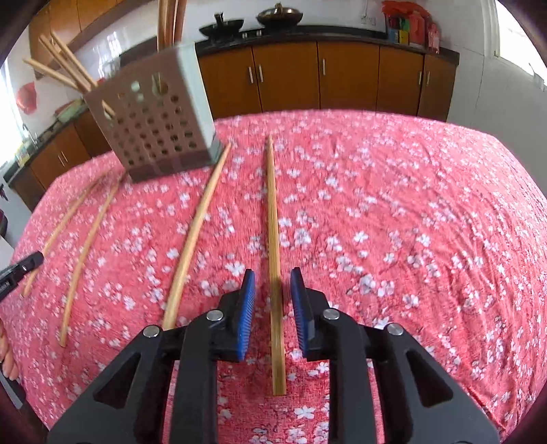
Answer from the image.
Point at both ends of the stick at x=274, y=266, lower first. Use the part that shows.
x=279, y=395 and x=269, y=135

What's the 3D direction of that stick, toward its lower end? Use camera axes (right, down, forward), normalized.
x=0.03, y=0.77, z=-0.64

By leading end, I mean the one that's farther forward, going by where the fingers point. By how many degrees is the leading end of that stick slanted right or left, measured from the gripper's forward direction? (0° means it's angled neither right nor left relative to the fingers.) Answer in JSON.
{"direction": "left", "degrees": 2}

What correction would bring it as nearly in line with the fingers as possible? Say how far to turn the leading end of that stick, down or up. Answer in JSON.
{"turn": "down", "degrees": 35}

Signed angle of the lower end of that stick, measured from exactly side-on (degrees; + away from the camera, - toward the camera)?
-43

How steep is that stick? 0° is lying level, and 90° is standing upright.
0 degrees

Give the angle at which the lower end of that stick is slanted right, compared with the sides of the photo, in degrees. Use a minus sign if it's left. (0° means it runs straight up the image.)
2

